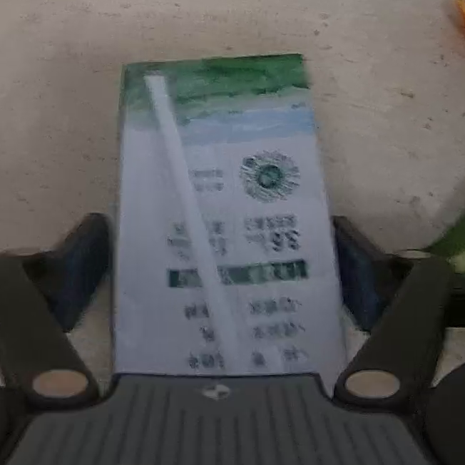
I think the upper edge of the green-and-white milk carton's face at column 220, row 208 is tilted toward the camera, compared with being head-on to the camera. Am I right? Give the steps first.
Normal (right, down, forward): (-0.01, -0.34, -0.94)
Result: No
